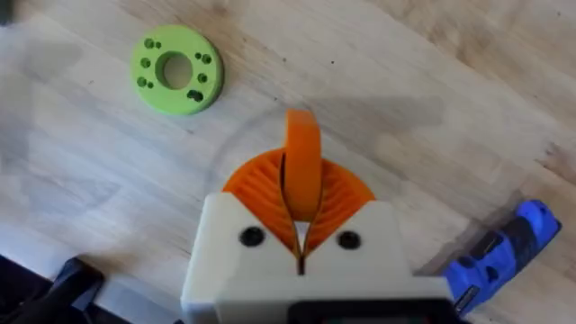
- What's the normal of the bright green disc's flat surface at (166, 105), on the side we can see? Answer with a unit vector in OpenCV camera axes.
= (-0.02, 0.16, -0.99)
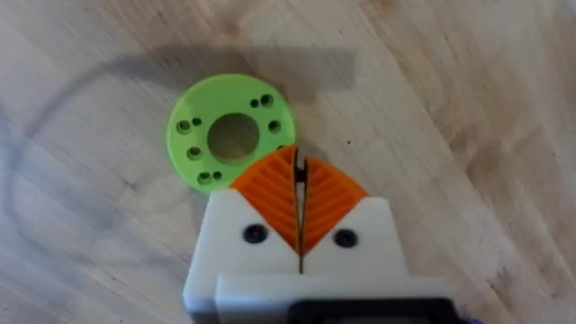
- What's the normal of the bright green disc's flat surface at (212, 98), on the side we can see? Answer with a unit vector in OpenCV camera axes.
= (0.25, 0.28, -0.93)
